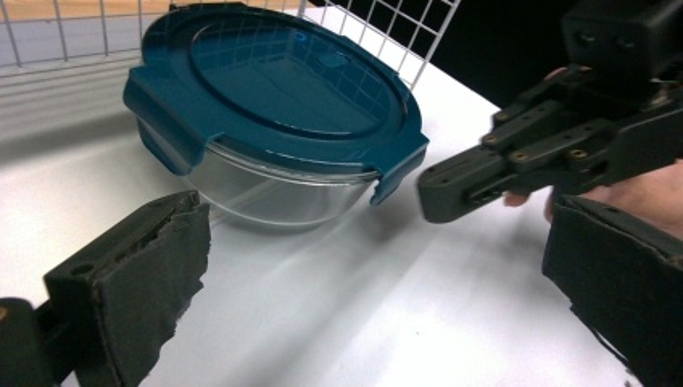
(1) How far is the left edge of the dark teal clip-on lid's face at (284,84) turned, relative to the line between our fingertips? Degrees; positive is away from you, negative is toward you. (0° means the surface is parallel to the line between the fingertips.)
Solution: -19
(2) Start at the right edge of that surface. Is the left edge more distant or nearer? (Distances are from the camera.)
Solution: nearer
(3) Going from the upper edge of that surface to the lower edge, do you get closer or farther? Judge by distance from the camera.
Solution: closer
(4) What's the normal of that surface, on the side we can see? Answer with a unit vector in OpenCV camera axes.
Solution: x=0.33, y=-0.63, z=-0.70
